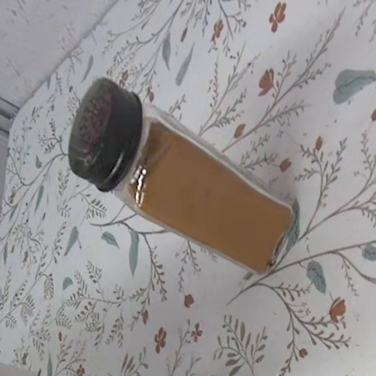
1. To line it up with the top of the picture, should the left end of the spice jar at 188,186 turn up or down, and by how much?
turn it 33° down
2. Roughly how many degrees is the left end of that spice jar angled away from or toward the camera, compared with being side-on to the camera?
25° toward
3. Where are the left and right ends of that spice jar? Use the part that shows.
75,112 and 282,246
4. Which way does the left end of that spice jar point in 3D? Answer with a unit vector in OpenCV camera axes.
(-0.80, -0.43, -0.41)
